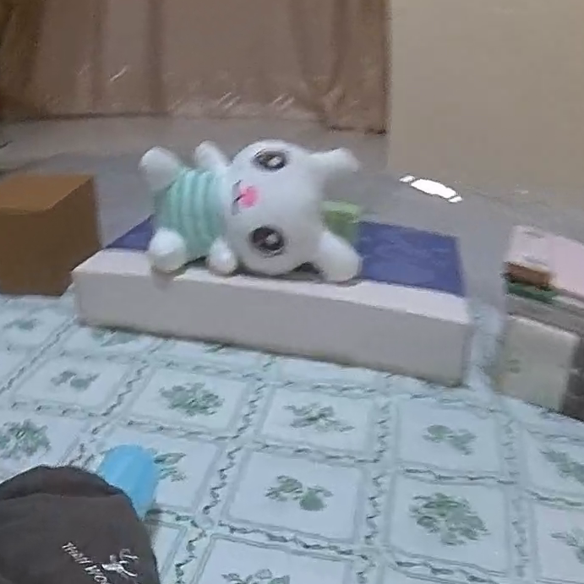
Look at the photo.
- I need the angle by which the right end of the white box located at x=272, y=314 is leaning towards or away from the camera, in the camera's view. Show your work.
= Ends: right x=469, y=350; left x=71, y=292
Axis, left to right (right, down, forward): x=0.98, y=0.12, z=-0.15
Result: Towards the camera by 11°.
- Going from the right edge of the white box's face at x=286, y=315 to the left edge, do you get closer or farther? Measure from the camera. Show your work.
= Normal (right, down, forward): x=-0.18, y=0.22, z=-0.96
Result: Farther.
